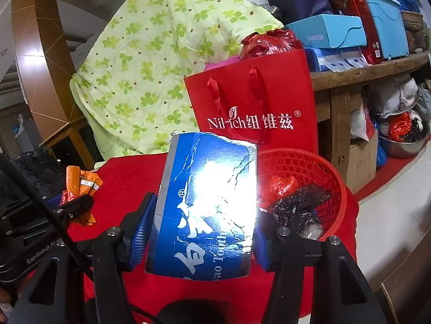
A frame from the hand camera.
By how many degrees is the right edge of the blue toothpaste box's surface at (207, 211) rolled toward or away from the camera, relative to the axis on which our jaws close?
Toward by 5 degrees.
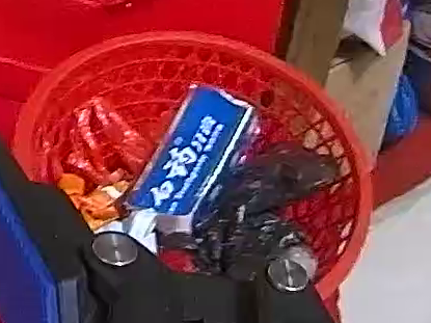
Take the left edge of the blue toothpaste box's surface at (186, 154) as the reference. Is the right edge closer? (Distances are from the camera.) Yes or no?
Yes.
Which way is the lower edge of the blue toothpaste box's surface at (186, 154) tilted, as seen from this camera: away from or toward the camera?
Toward.
